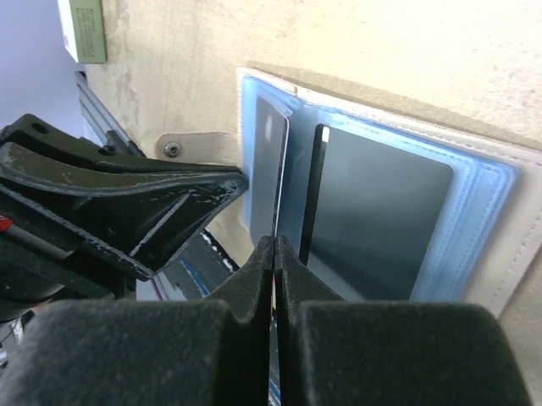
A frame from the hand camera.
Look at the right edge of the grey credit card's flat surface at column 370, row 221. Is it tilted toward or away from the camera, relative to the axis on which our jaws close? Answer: Toward the camera
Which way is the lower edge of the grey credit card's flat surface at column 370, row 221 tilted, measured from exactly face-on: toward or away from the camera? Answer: Away from the camera
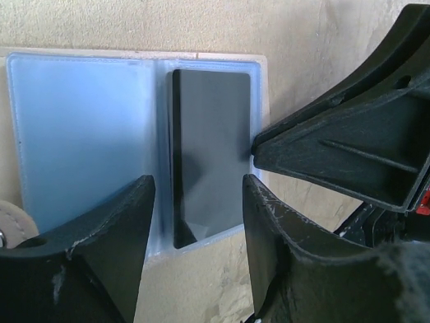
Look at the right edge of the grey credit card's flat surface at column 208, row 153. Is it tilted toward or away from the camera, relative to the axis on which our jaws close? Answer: Away from the camera
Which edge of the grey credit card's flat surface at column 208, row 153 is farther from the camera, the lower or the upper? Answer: The lower edge
